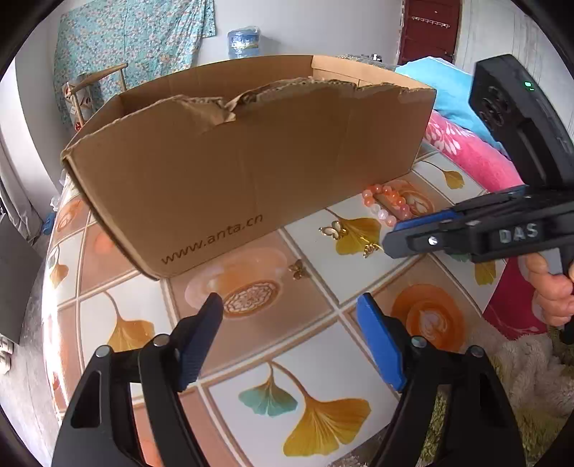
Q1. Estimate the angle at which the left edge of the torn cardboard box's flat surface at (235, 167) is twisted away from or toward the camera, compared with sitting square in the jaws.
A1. 31 deg toward the camera.

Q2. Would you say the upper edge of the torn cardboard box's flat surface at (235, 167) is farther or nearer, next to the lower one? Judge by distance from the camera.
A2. Nearer.

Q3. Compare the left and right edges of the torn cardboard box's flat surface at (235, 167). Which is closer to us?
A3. The left edge.

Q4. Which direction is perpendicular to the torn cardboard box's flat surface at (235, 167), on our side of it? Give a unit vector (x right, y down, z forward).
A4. (0.52, 0.68, -0.52)

